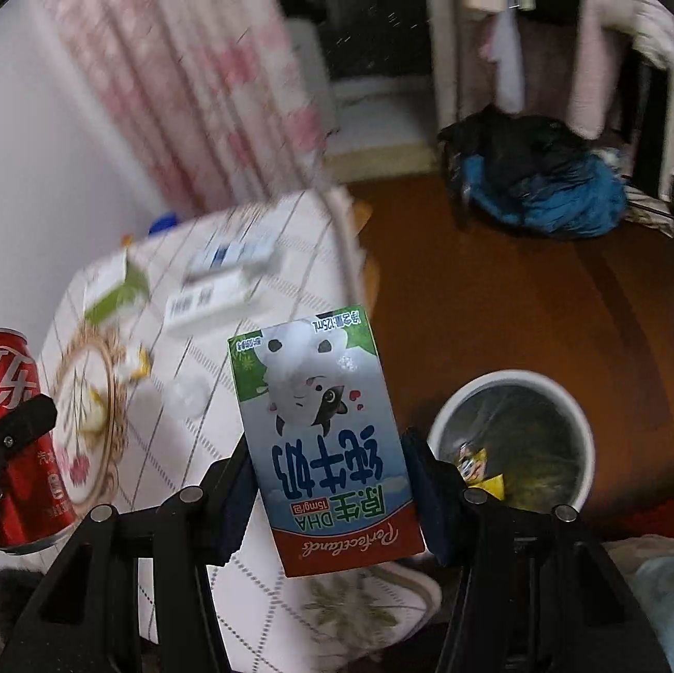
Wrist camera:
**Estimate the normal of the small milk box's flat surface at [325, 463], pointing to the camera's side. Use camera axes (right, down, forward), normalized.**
(0.00, -0.29, -0.96)

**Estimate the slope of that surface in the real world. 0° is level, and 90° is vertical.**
18°

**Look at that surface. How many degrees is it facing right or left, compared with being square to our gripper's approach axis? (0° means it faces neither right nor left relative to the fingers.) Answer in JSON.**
{"direction": "left", "degrees": 1}

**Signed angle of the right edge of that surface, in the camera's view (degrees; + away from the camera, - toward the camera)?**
-2

